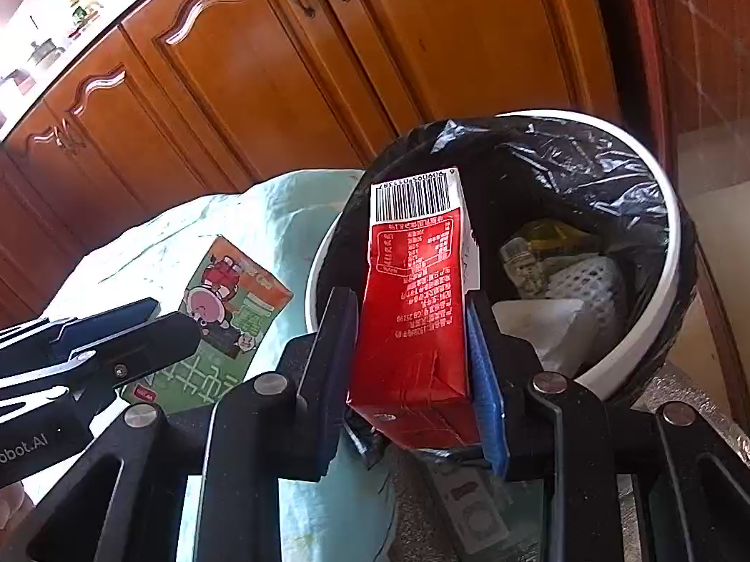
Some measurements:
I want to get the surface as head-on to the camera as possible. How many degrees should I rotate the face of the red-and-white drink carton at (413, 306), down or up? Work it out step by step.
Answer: Normal (right, down, forward): [-0.32, -0.56, -0.76]
Result: Turn it 32 degrees down.
